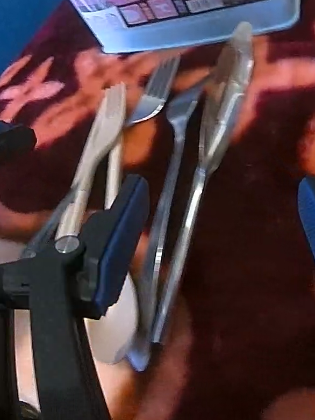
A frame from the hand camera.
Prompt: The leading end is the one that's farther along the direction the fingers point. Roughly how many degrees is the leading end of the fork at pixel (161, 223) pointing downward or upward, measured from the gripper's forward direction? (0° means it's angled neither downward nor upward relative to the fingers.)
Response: Upward by 37°

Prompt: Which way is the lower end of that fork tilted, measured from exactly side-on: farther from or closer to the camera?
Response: Closer to the camera

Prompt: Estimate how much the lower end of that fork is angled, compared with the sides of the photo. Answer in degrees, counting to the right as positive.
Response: -10

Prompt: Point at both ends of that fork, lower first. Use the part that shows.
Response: (137, 371) and (191, 74)

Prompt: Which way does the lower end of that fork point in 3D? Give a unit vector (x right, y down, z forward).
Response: [-0.19, 0.94, -0.29]

